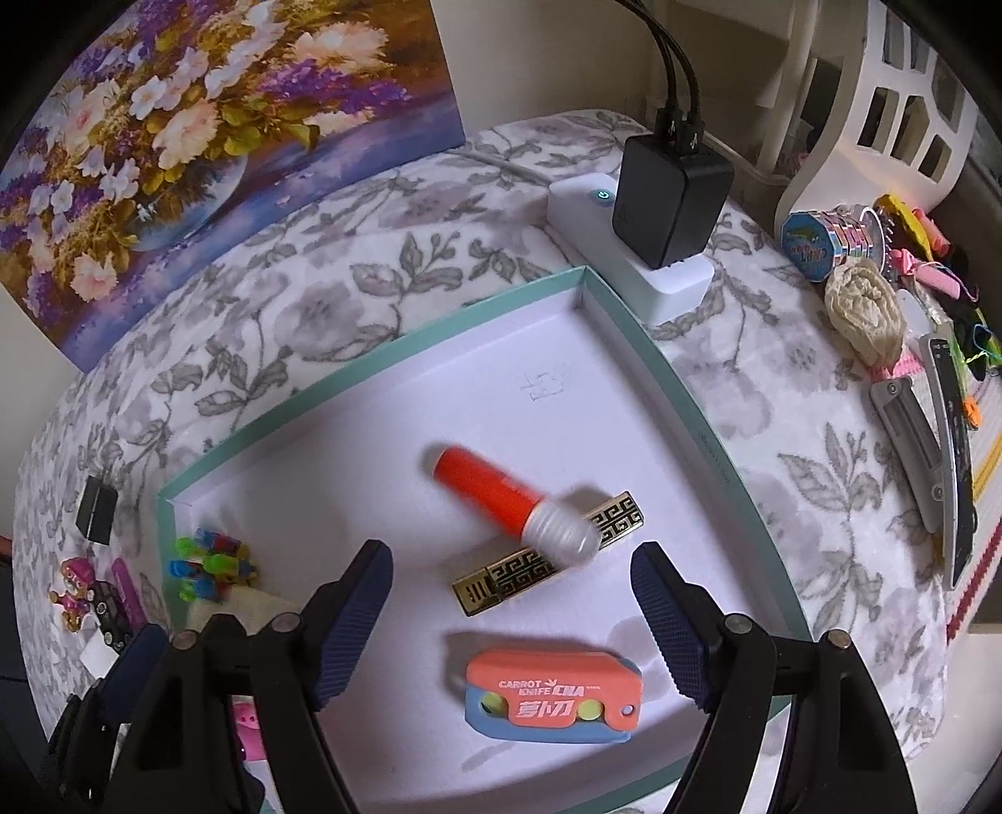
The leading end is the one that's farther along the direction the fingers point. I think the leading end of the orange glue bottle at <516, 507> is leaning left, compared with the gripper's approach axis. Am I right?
Yes.
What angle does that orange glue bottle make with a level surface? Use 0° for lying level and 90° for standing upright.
11°.
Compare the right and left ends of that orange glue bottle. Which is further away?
Left.
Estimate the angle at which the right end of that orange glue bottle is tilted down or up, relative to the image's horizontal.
Down by 33°.
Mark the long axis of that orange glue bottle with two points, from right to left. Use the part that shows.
<594, 556> and <439, 456>
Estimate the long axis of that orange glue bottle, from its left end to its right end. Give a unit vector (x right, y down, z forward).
[0.77, 0.41, -0.49]
